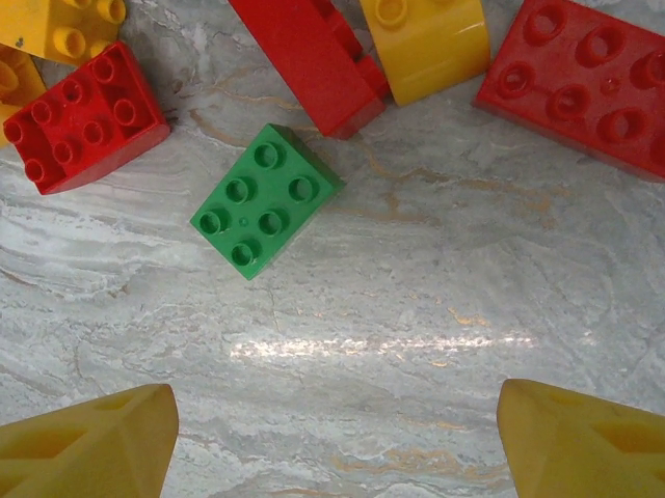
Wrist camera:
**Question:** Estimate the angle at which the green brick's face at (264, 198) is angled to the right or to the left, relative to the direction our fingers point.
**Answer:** To the left by 13°.

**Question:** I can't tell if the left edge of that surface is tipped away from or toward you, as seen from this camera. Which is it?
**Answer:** Away from me.

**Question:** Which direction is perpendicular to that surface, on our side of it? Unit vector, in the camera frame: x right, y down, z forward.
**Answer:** (-0.23, 0.21, -0.95)

